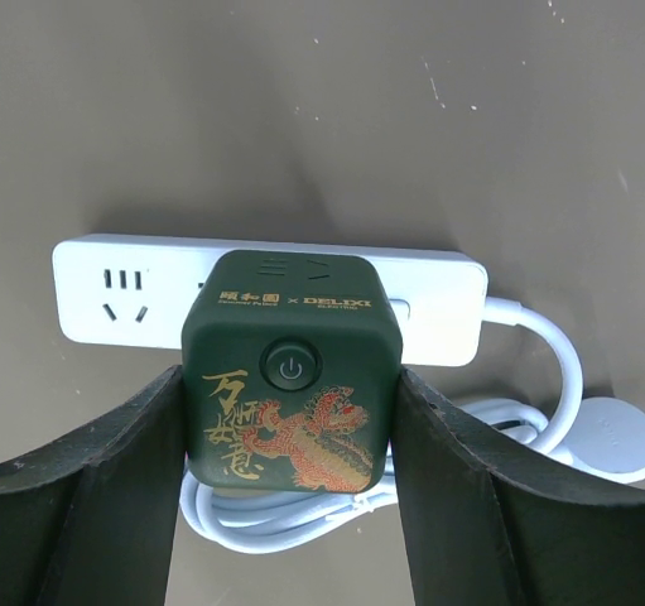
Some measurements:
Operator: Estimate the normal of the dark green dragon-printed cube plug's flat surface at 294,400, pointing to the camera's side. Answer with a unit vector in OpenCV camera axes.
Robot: x=0.05, y=0.29, z=-0.95
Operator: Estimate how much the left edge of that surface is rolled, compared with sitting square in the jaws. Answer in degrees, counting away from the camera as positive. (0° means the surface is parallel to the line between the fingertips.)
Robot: 0
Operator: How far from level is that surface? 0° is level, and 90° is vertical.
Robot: 5°.
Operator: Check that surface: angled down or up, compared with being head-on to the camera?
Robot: Down.
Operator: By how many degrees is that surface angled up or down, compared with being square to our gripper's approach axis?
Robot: 32° up.
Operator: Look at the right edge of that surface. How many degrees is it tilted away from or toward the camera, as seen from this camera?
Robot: 0°.
